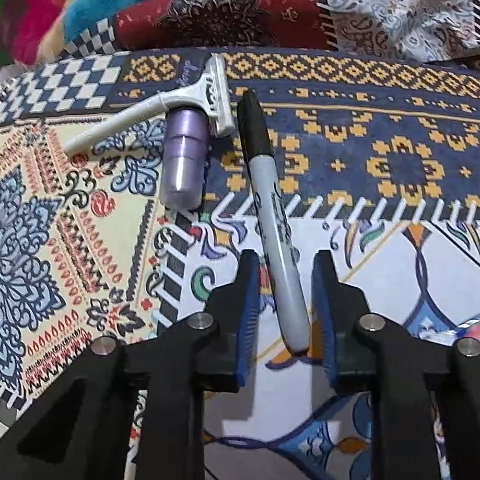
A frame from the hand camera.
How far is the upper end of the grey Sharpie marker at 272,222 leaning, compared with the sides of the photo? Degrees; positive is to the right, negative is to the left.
-13
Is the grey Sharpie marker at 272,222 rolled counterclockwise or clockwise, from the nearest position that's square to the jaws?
CCW.
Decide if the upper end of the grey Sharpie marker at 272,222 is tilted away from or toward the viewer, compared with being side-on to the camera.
Away.
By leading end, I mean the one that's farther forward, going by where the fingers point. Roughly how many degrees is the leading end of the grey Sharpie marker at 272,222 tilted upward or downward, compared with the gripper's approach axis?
45 degrees up.
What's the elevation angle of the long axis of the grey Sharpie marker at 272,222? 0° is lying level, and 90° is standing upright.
4 degrees.
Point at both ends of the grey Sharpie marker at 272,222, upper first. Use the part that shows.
245,91 and 303,352
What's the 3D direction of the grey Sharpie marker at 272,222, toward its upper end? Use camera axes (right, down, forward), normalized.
x=-0.16, y=-0.93, z=0.34
